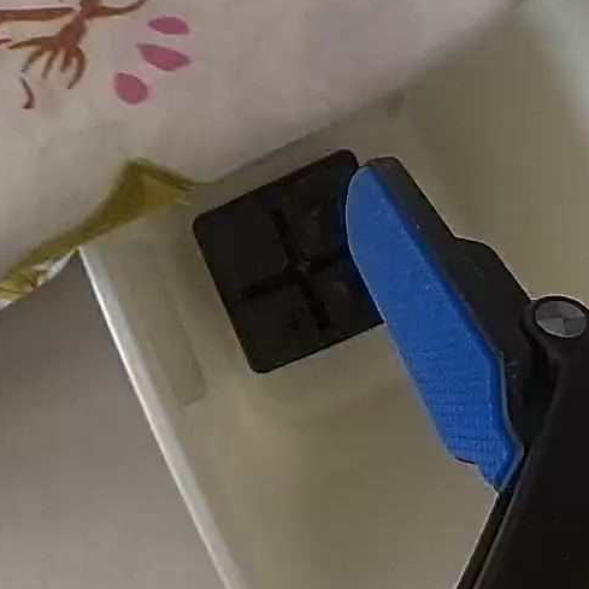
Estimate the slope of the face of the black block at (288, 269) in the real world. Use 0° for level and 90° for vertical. 9 degrees
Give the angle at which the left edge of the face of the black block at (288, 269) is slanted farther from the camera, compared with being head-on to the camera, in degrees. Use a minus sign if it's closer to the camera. 1
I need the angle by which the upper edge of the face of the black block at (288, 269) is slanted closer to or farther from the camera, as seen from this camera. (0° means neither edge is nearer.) 1 degree closer to the camera
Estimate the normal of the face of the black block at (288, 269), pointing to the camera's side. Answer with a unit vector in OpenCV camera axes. x=-0.01, y=0.05, z=-1.00
